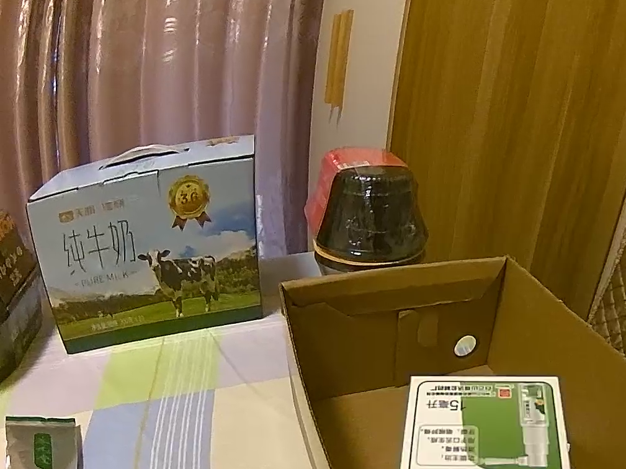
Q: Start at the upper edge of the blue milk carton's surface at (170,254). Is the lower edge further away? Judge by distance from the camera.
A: Yes
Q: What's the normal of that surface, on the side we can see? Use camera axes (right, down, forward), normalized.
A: (0.13, 0.38, -0.92)
